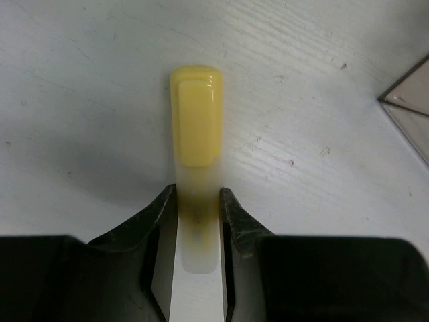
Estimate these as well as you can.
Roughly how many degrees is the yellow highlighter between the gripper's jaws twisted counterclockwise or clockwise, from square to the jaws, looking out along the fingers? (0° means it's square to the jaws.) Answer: 1° CCW
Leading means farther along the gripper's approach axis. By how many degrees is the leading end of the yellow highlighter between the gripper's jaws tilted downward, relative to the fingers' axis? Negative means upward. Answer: -65
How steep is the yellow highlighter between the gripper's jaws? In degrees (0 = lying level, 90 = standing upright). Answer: 2°
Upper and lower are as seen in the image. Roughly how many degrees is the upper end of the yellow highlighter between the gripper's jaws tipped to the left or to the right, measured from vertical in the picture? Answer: 3° left
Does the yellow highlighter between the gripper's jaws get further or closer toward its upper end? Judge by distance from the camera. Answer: closer
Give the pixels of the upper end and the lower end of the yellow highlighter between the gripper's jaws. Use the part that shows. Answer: 193,66 and 203,273
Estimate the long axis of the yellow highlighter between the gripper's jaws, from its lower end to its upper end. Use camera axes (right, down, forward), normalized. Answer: x=-0.02, y=-0.90, z=-0.43
